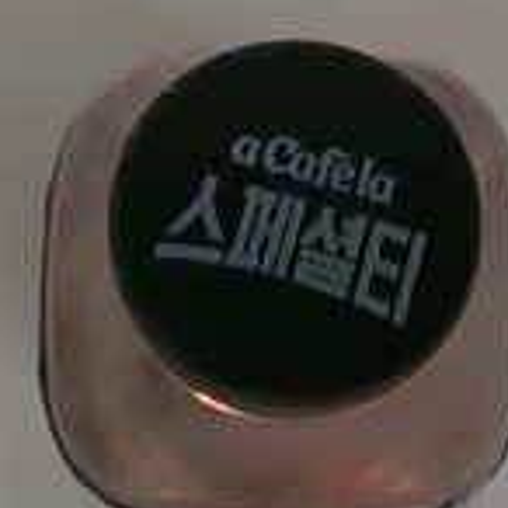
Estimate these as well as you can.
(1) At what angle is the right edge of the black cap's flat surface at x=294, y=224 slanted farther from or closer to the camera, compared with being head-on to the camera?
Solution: farther by 6 deg
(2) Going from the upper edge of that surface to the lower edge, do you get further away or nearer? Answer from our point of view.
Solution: nearer
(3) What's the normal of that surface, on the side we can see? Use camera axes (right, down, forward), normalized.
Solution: x=0.08, y=-0.19, z=-0.98
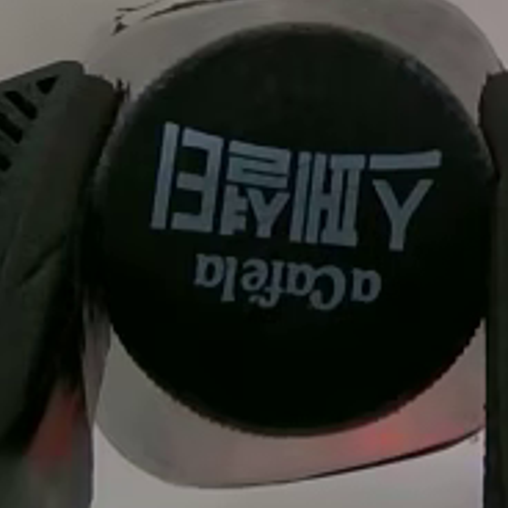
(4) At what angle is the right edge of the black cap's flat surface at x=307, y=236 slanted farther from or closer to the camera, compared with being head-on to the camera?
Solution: closer by 1 deg
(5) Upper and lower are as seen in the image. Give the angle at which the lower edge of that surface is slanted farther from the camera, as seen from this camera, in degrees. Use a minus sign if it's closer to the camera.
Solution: 1
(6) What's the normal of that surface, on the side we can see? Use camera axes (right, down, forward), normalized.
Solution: x=-0.07, y=0.04, z=-1.00
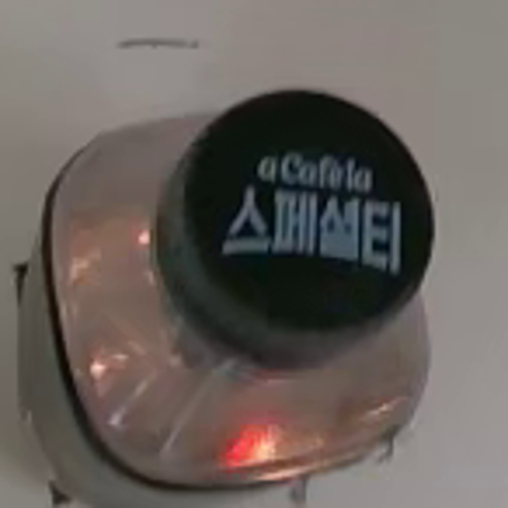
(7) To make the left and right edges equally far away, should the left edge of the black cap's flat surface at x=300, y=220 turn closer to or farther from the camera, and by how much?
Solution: turn it farther from the camera by 17 deg
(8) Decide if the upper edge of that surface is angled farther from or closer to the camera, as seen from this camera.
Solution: farther
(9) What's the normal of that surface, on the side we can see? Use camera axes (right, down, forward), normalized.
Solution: x=0.25, y=-0.27, z=-0.93
